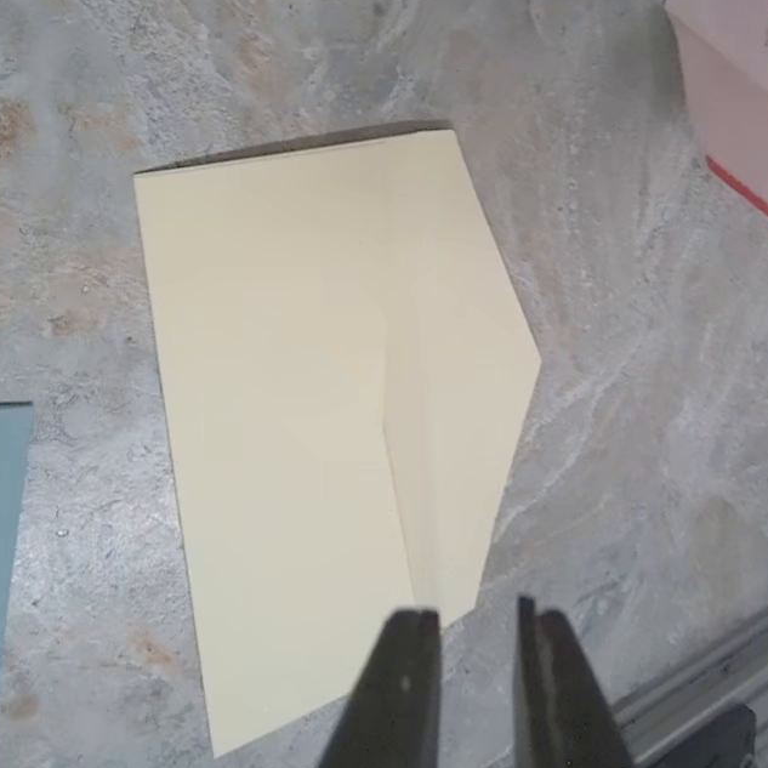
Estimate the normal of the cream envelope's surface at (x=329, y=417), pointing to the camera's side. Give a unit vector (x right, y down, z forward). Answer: x=0.49, y=0.33, z=-0.80
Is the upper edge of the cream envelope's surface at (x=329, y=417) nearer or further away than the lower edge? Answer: nearer
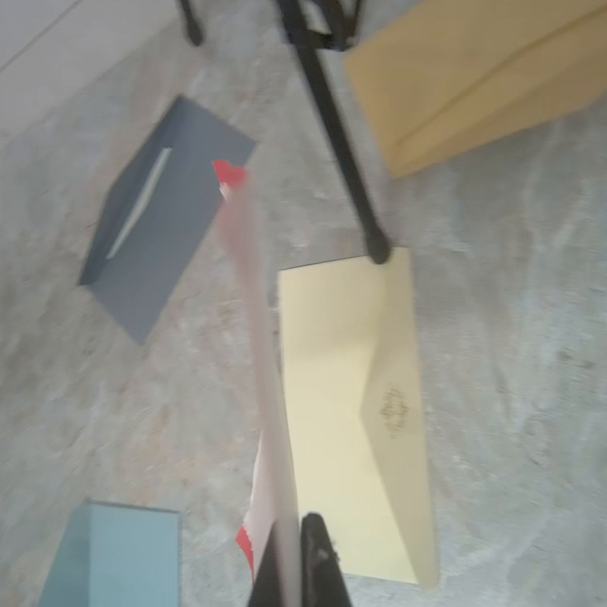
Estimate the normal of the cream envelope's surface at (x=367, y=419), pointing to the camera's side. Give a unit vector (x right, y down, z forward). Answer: x=-0.40, y=-0.13, z=-0.91
